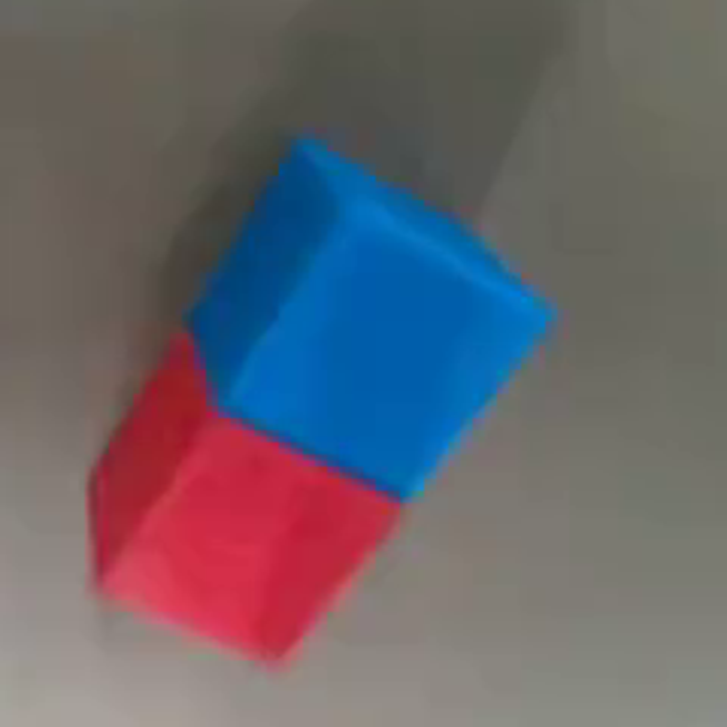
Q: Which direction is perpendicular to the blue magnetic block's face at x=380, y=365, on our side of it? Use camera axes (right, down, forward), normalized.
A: [0.23, 0.34, -0.91]
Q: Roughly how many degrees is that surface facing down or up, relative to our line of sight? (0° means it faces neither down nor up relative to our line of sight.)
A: 21 deg down
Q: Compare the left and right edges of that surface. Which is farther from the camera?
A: The right edge
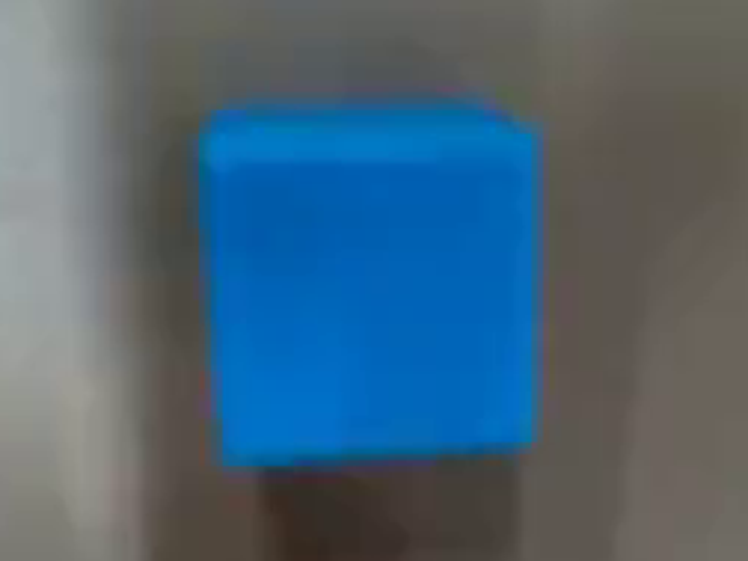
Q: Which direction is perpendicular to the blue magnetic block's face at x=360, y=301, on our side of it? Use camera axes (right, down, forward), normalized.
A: [0.05, 0.22, -0.97]
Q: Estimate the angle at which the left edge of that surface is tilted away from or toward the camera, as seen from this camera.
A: 3 deg toward the camera
